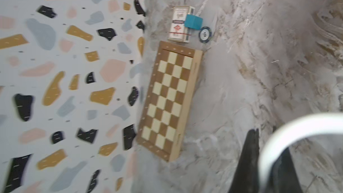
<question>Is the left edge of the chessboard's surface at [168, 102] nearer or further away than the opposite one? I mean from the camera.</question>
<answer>further away</answer>
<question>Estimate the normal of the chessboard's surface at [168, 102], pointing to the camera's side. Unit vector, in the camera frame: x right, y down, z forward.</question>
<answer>[-0.73, 0.06, -0.68]</answer>
